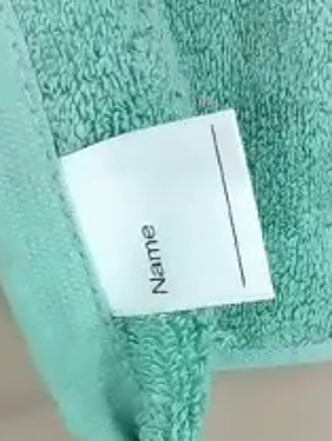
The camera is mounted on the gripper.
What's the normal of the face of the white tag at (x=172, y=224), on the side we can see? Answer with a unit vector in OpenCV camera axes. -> [-0.10, 0.08, -0.99]
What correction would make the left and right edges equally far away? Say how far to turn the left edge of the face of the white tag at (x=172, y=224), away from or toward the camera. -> Turn it 6 deg toward the camera.
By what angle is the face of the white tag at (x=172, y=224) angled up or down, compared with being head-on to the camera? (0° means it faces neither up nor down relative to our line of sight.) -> 5 deg down.
